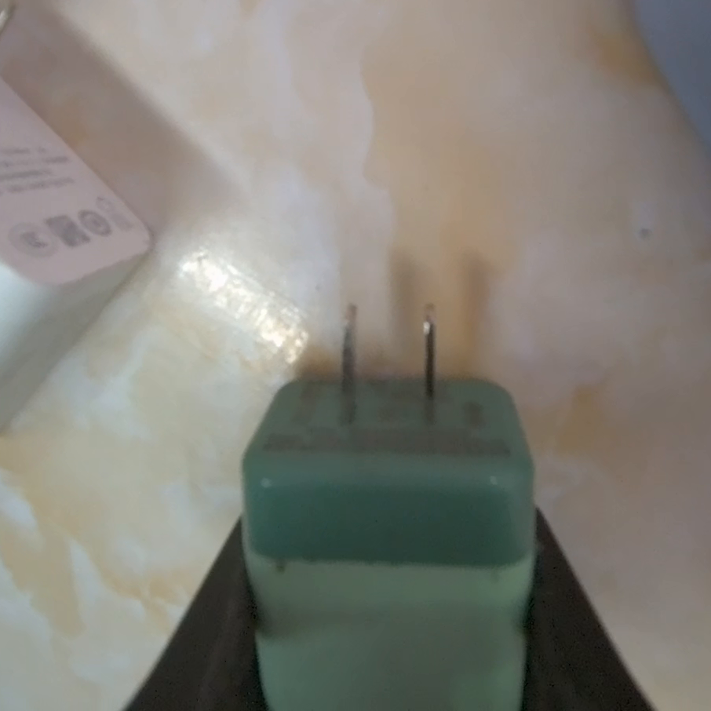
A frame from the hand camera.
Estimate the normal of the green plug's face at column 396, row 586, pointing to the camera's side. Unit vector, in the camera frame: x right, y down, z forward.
[-0.12, 0.34, -0.93]
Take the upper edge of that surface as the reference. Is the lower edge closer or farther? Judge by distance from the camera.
Farther.
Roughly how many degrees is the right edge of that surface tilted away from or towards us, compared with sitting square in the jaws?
Towards us by 5 degrees.
